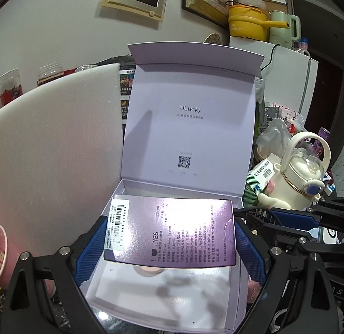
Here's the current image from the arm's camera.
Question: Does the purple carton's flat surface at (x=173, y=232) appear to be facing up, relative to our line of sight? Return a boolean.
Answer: true

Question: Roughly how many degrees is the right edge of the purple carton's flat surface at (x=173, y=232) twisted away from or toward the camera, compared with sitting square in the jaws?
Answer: 0 degrees

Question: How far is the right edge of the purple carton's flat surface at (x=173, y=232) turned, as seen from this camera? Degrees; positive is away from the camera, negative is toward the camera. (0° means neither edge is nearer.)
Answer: 3

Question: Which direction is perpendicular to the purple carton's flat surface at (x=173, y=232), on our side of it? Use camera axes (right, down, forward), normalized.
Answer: [0.04, -0.56, -0.83]

